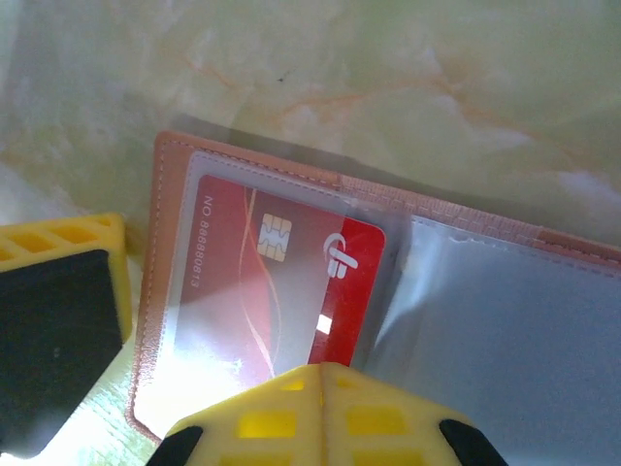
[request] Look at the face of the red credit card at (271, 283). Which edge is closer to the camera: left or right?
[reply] The right edge.
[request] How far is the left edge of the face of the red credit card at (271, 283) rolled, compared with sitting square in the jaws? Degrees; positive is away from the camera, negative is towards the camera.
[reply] 24
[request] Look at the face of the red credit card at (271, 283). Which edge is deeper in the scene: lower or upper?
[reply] The lower edge.
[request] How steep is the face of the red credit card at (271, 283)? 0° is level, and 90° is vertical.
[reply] 1°.
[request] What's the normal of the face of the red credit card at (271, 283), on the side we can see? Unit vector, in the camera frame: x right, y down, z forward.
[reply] x=-0.42, y=0.13, z=-0.90
